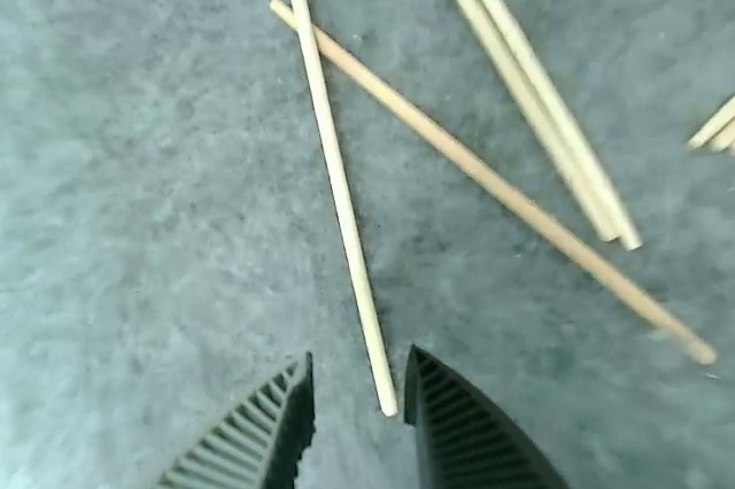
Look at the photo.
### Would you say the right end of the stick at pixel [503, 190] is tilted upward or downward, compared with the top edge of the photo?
Downward.

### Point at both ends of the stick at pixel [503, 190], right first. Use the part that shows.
[713, 362] and [311, 34]

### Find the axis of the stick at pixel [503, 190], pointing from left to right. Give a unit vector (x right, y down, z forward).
[0.76, 0.64, -0.12]

